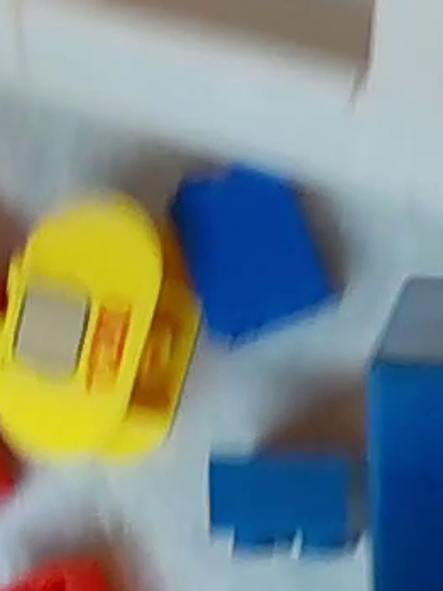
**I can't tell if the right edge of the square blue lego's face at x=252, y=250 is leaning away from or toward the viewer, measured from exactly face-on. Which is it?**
toward the viewer

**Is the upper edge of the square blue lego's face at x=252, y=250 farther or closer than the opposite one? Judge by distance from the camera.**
farther

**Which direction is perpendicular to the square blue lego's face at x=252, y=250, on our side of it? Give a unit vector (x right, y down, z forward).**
x=-0.34, y=-0.16, z=-0.93

